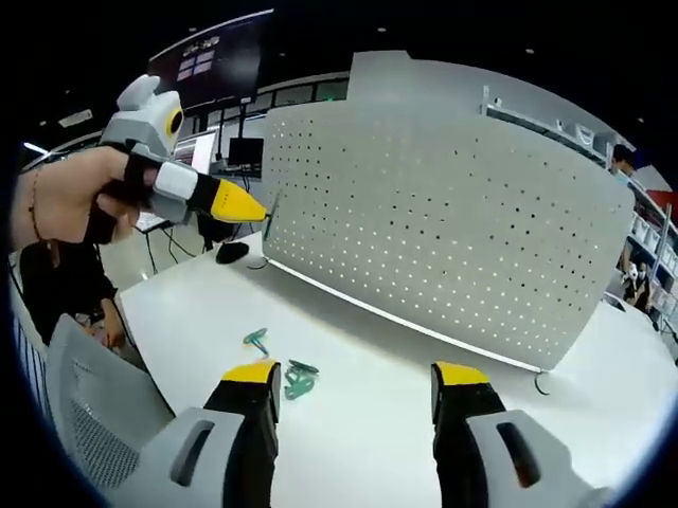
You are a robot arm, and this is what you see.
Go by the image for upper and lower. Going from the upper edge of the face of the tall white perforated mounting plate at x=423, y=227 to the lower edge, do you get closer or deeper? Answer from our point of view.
Deeper.
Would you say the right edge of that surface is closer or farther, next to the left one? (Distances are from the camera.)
Closer.
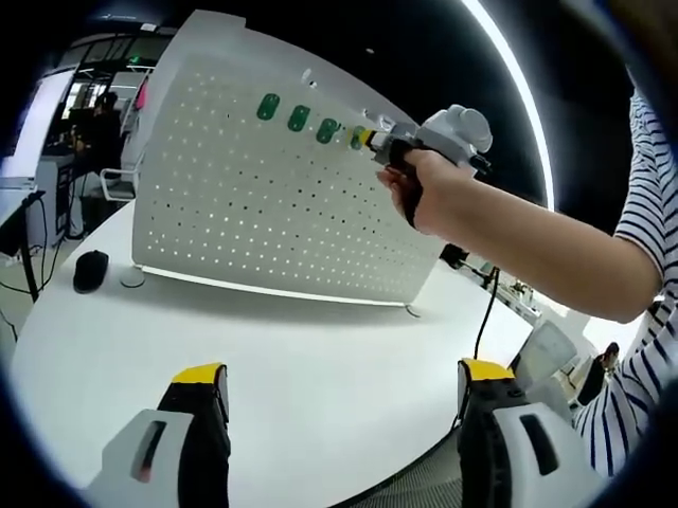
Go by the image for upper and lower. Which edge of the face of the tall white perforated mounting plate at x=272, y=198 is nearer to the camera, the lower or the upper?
Upper.
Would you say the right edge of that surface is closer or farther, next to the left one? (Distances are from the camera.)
Farther.
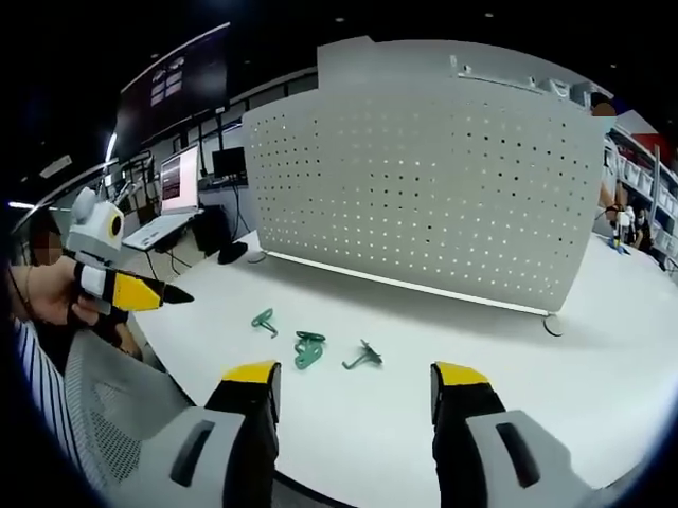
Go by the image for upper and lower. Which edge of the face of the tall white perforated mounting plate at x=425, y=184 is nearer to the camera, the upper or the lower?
Upper.
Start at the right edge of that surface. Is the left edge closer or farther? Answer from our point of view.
Farther.
